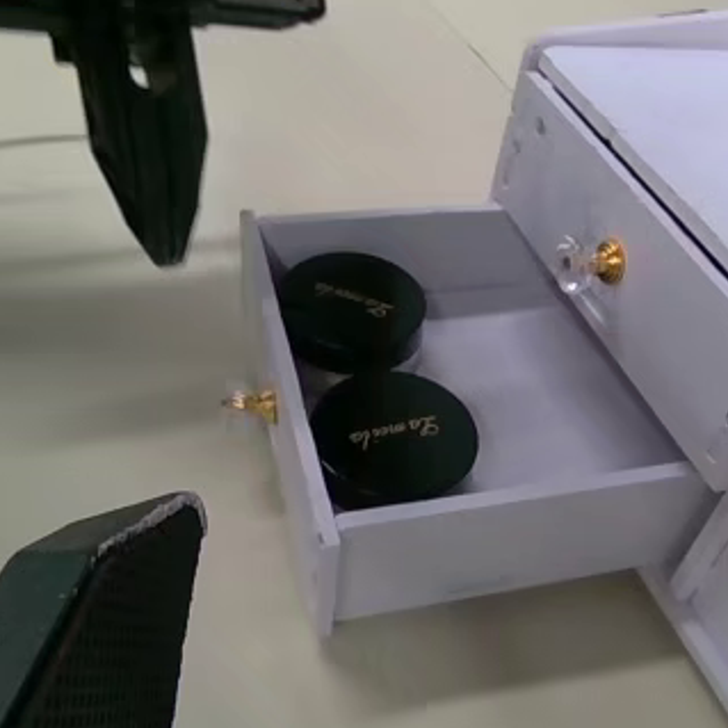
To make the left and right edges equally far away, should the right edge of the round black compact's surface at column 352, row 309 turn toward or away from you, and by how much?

Turn it toward me by 6 deg.

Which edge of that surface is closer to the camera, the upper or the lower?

Lower.

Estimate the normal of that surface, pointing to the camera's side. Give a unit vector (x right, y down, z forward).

(0.08, -0.67, -0.74)

